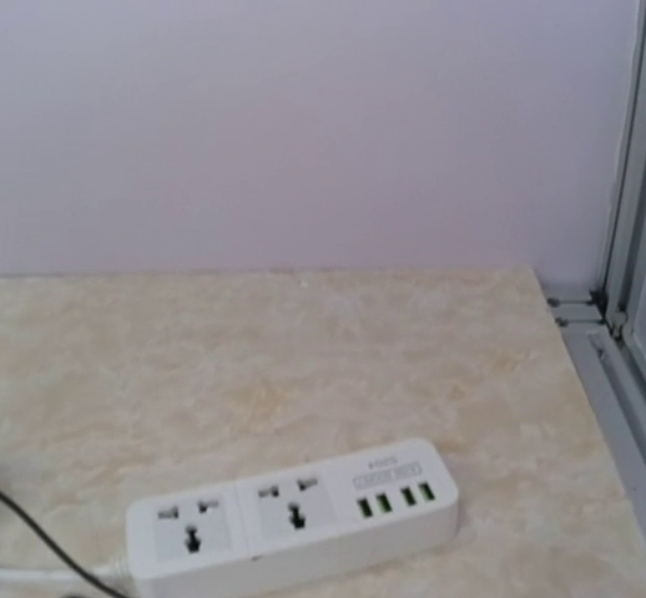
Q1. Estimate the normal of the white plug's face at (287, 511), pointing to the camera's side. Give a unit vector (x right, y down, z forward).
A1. x=-0.06, y=-0.84, z=-0.54

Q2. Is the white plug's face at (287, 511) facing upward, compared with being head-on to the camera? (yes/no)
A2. Yes.

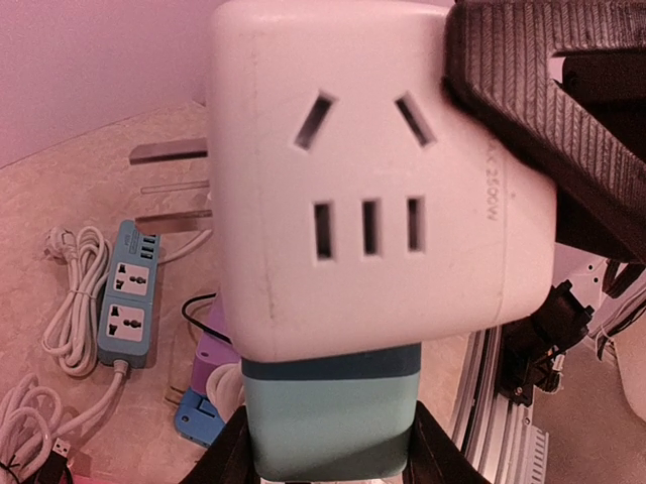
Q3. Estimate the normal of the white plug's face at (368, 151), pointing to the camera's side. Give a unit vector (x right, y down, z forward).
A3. x=0.13, y=0.20, z=-0.97

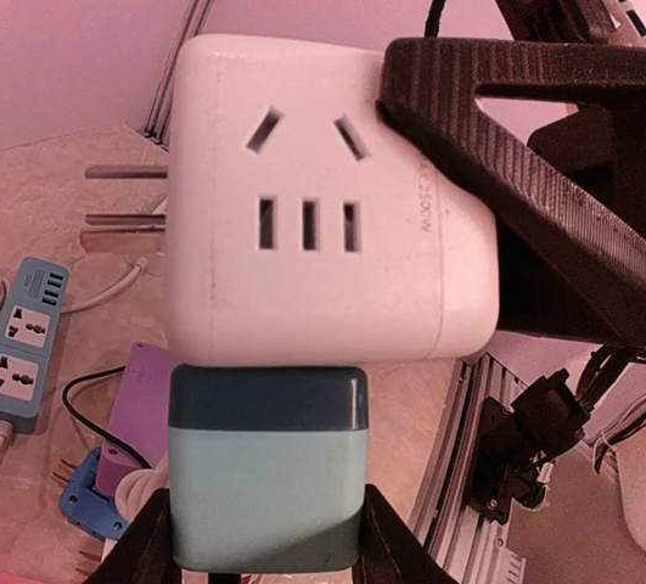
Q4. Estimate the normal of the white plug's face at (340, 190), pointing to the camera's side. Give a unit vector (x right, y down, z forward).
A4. x=0.25, y=0.00, z=-0.97

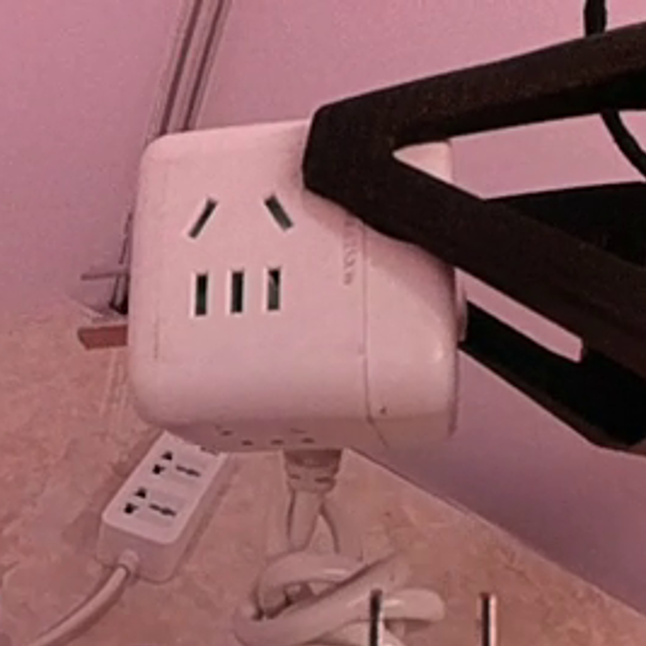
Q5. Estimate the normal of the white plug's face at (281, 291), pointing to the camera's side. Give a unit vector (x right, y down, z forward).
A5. x=-0.19, y=-0.24, z=-0.95

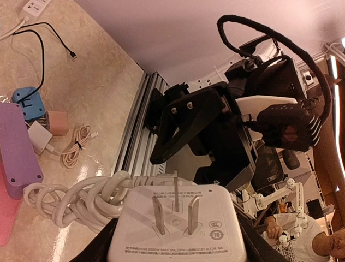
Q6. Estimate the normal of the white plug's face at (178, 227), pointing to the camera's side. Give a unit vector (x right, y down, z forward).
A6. x=-0.05, y=-0.90, z=-0.43

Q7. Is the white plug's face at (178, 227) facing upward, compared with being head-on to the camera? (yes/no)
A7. Yes.

